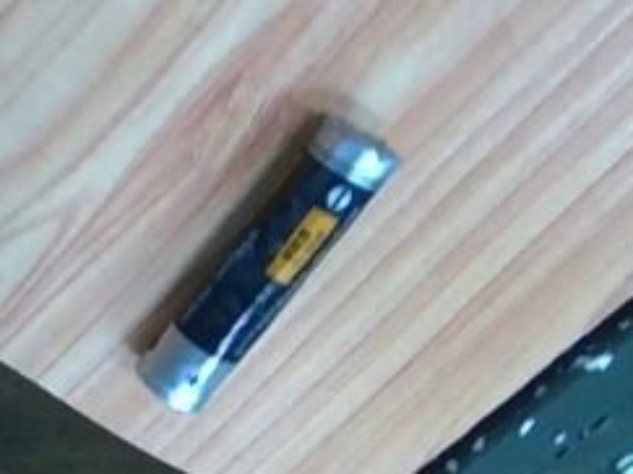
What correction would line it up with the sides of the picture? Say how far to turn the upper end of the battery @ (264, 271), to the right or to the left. Turn it 39 degrees to the left
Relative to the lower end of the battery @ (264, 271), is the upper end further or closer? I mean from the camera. Closer
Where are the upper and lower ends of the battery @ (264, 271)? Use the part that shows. (372, 136) and (161, 400)
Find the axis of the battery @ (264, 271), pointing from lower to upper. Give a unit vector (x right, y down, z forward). x=0.58, y=-0.79, z=-0.21
